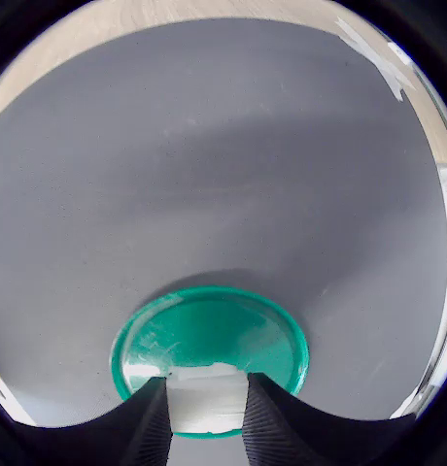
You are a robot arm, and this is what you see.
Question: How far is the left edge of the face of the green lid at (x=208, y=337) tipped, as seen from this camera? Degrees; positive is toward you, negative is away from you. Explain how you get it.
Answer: Normal (right, down, forward): (0.09, 0.01, -1.00)
Result: 2

